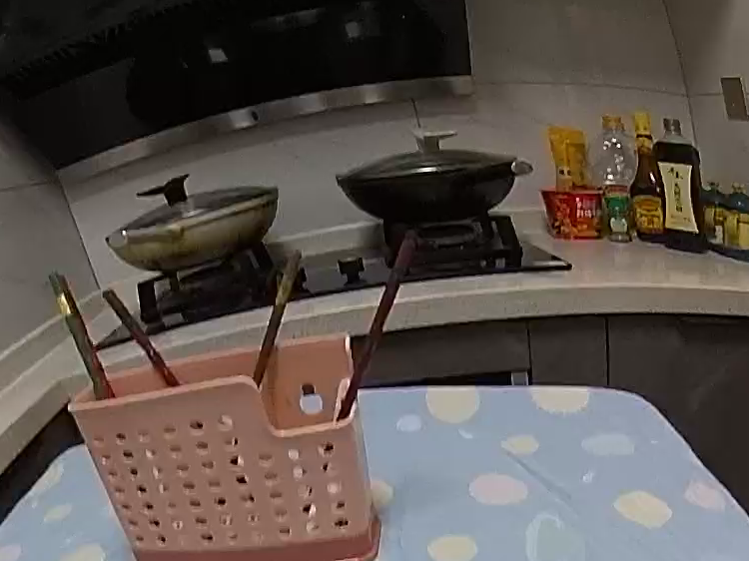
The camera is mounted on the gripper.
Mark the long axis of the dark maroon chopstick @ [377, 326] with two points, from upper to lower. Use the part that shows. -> [413, 231] and [339, 422]
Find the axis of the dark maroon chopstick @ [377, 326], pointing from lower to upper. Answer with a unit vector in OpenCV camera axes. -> (0.35, -0.93, 0.05)
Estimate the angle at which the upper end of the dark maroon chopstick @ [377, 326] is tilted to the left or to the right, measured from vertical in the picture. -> Right by 21°
